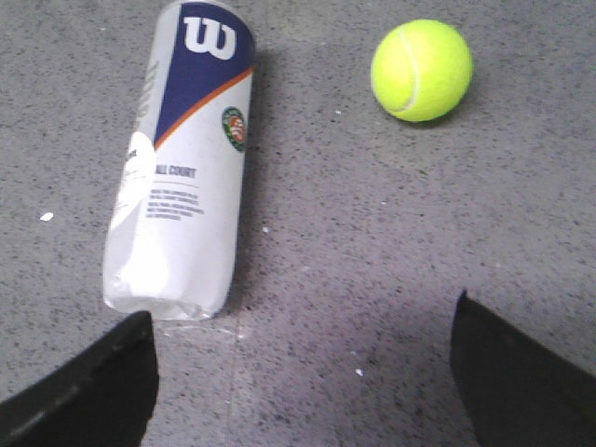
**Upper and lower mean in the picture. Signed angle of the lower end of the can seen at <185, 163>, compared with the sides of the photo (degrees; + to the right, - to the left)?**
-10

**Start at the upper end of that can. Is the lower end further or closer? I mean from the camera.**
closer

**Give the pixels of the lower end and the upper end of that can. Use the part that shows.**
<157, 318> and <212, 0>

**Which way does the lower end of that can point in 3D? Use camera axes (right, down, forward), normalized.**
(-0.05, 0.92, -0.39)

